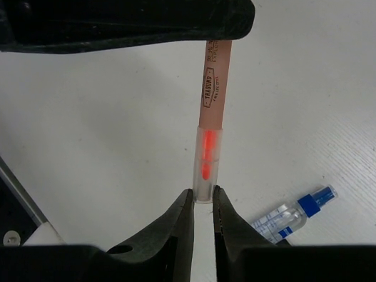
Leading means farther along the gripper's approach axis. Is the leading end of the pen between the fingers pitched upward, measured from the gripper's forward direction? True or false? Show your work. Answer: Ends: upper 220,39; lower 202,203
Axis, lower to upper (right, down, forward): [0.07, -0.91, -0.41]
Fingers: [0.06, -0.73, 0.69]
Result: true
